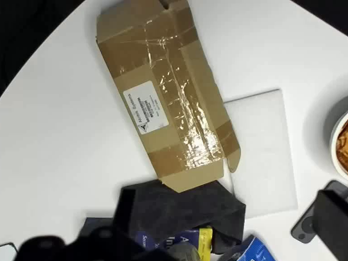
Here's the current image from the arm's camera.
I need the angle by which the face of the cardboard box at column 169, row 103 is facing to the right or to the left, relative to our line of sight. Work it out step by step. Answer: Normal (right, down, forward): (-0.10, 0.27, -0.96)
Result: 7° left
